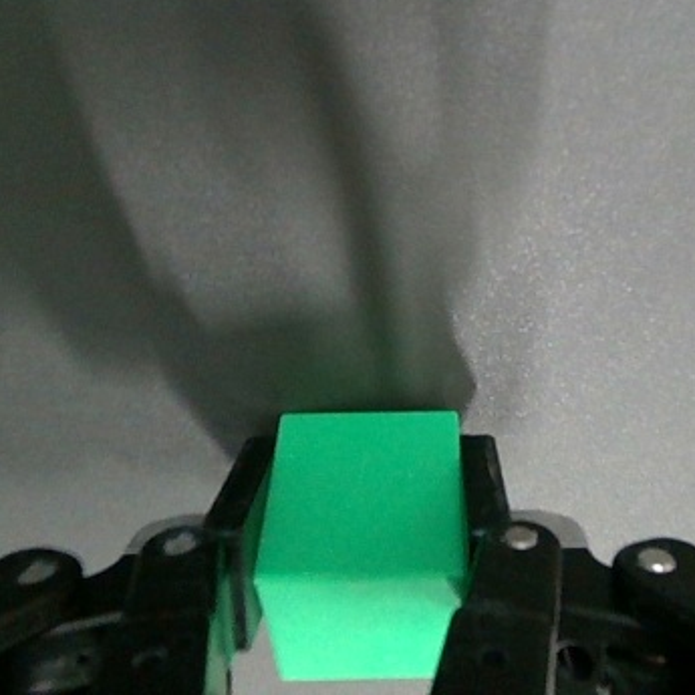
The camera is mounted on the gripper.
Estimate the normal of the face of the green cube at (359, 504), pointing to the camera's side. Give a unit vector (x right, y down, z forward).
x=-0.03, y=-0.72, z=-0.70
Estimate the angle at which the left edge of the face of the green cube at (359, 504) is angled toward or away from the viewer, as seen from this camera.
Away by 2 deg
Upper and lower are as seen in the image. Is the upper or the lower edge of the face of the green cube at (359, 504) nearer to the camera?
Lower
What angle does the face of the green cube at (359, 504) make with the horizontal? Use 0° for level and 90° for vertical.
89 deg
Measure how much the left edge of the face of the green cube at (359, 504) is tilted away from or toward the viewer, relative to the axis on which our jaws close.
Toward by 3 deg
